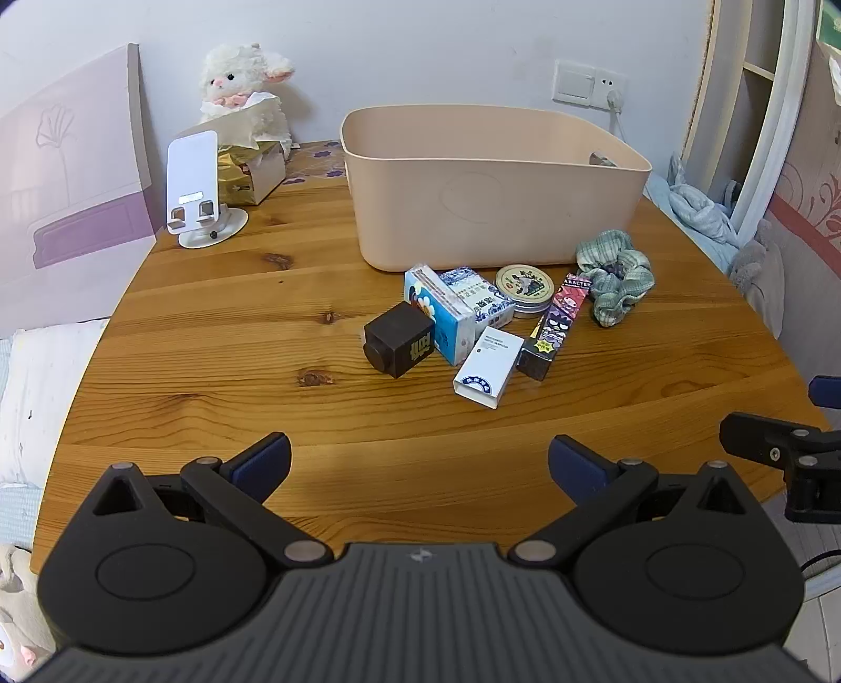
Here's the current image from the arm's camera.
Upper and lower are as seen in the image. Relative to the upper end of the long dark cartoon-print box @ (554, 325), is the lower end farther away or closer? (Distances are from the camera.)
Closer.
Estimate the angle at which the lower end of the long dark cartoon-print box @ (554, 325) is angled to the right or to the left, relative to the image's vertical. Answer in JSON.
{"direction": "left", "degrees": 29}
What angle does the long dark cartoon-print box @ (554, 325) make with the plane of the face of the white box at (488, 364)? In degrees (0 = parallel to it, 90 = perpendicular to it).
0°.
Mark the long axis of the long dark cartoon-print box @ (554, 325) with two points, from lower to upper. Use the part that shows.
(526, 375) and (581, 275)
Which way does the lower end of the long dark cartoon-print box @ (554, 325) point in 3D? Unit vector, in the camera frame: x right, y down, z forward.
(-0.56, 0.62, -0.55)
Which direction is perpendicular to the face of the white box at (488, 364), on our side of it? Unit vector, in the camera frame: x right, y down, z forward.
(0.00, -0.67, -0.74)
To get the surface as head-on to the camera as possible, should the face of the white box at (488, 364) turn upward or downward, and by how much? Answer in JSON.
{"turn": "down", "degrees": 39}
